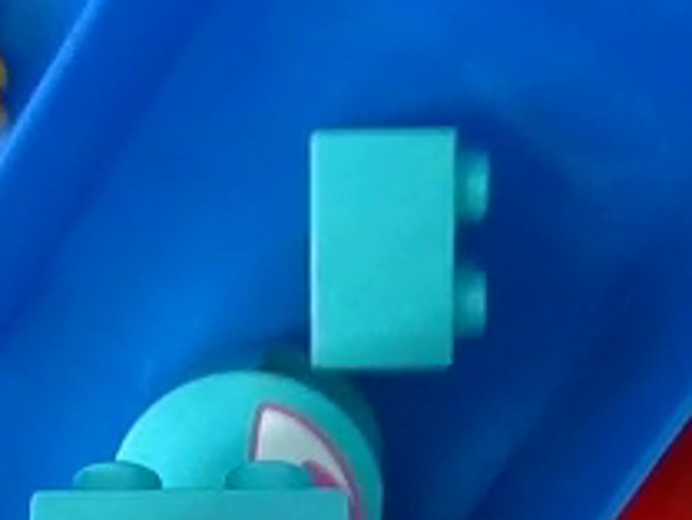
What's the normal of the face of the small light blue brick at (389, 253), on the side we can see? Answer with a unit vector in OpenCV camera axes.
[0.02, 0.07, -1.00]

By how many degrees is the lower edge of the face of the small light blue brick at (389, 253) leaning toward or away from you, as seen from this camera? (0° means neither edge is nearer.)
4 deg away from me

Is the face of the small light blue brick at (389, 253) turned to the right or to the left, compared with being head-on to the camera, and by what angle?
3 deg to the right

